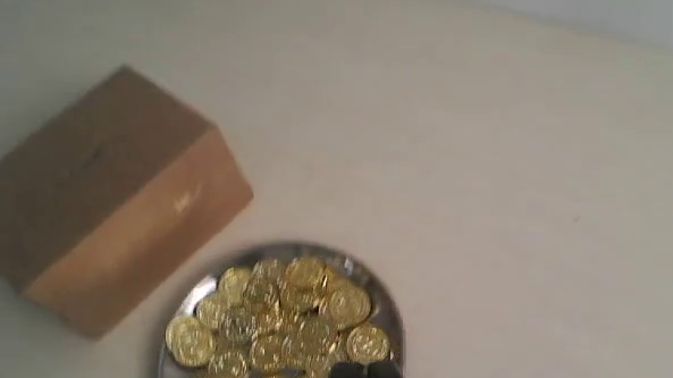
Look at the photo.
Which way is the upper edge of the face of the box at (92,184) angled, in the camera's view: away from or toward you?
away
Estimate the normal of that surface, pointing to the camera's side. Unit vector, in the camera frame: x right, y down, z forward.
[-0.20, -0.59, -0.78]
